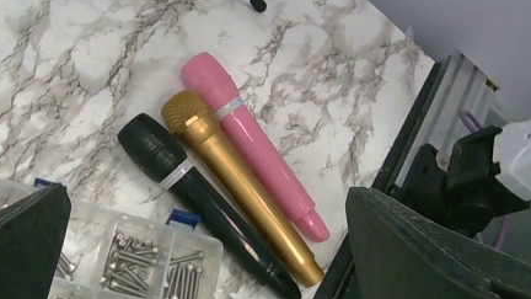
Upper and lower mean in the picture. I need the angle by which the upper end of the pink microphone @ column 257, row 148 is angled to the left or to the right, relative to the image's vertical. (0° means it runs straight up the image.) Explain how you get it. Ends: upper column 194, row 56; lower column 322, row 242
Result: 35° to the left.
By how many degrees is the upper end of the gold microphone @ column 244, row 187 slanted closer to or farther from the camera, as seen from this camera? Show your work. Ends: upper column 174, row 95; lower column 317, row 282
Axis, lower to upper (right, down, forward): [-0.60, -0.79, -0.09]
Result: 8° closer to the camera.
